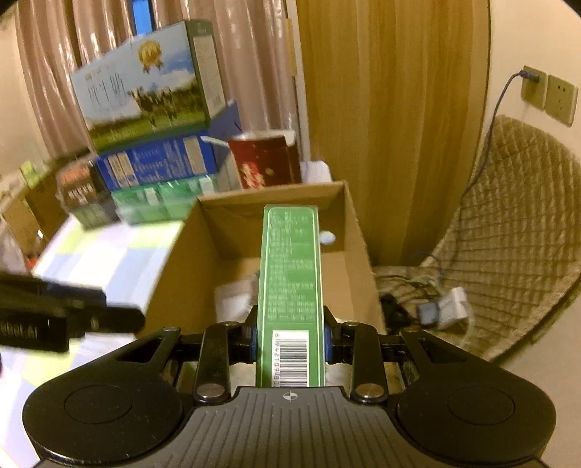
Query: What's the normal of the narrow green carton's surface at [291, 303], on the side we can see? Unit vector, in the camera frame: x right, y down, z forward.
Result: [0.00, -0.56, -0.83]
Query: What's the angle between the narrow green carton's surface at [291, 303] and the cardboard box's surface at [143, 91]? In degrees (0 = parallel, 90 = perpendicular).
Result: 77°.
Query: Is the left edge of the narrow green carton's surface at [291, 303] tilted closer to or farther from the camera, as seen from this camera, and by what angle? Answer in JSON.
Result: {"direction": "none", "degrees": 0}
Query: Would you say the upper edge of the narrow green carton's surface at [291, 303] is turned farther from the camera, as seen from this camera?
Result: Yes.
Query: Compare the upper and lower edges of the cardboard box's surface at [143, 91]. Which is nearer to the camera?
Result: Upper.
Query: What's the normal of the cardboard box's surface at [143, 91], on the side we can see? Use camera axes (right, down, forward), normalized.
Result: [-0.07, 0.68, -0.73]
